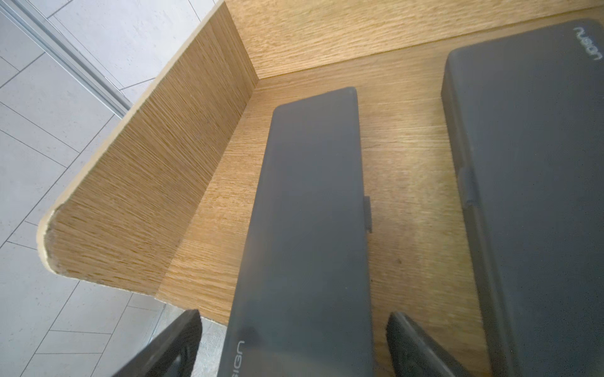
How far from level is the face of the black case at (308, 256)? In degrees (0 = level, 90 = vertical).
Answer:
1 degree.
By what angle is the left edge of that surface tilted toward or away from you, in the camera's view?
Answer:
Away by 18 degrees.
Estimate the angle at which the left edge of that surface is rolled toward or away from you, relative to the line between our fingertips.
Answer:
Away by 21 degrees.
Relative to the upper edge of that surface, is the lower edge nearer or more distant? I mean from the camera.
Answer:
Nearer.
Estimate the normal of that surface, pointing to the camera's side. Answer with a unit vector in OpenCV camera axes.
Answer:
(-0.32, -0.54, -0.78)
